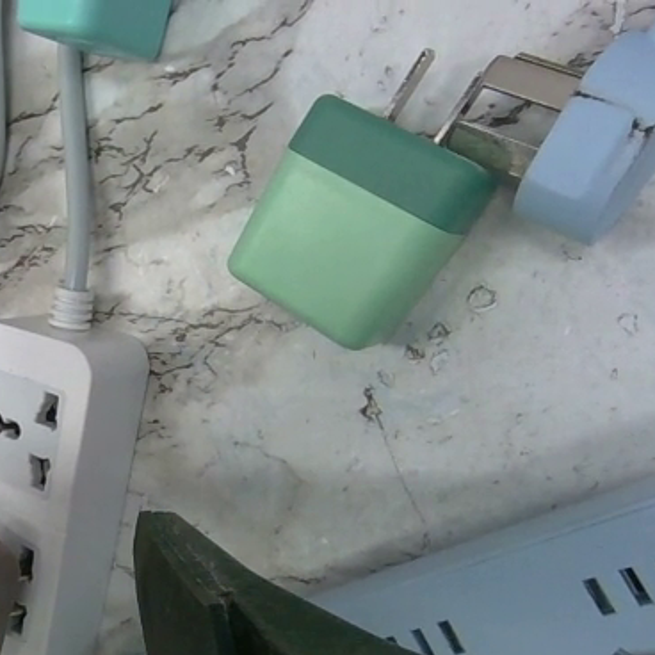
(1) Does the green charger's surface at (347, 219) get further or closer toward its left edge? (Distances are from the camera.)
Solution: Further.
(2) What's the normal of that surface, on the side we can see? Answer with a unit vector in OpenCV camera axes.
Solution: x=-0.29, y=0.05, z=-0.96
